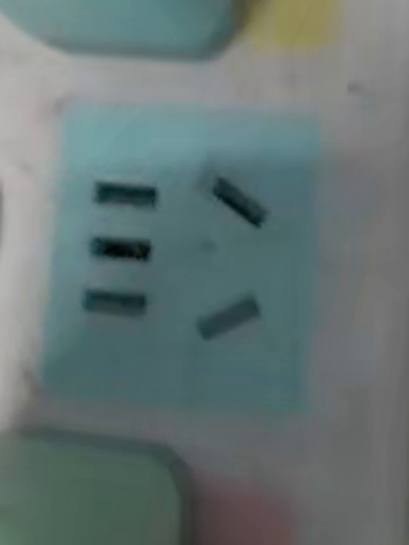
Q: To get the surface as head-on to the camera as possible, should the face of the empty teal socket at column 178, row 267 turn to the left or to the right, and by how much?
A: turn it 12° right
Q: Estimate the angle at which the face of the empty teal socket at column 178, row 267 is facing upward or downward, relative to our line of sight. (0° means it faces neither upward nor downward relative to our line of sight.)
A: 1° up
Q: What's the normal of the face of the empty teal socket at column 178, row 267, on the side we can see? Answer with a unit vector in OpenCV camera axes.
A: [-0.19, -0.01, -0.98]
